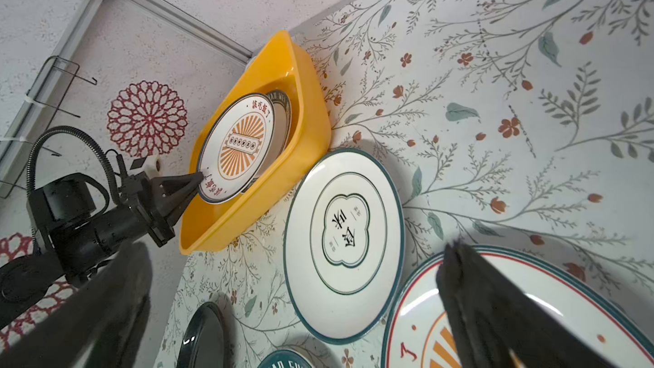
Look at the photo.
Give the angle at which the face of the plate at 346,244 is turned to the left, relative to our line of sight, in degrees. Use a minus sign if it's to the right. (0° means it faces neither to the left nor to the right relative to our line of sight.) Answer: 43
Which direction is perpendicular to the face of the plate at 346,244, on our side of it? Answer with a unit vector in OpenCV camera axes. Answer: (-0.72, -0.21, -0.66)
